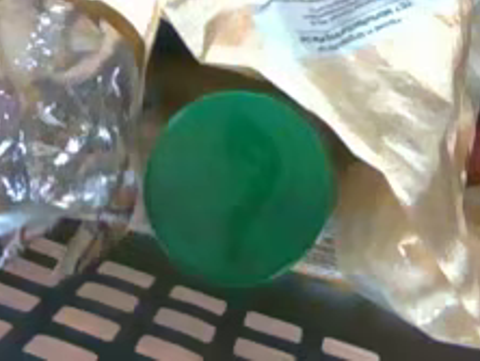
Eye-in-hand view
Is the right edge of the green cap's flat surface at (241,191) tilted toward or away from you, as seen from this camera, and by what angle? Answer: 11 deg toward me
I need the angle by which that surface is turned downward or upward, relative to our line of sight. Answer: 10 deg downward
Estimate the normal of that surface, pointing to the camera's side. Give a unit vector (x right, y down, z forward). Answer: (-0.19, 0.16, -0.97)
